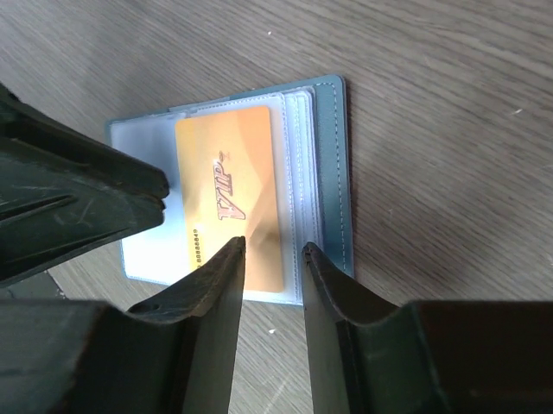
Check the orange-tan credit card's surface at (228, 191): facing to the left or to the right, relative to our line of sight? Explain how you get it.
Normal (right, down, forward): x=-0.48, y=0.15, z=-0.87
Result: left
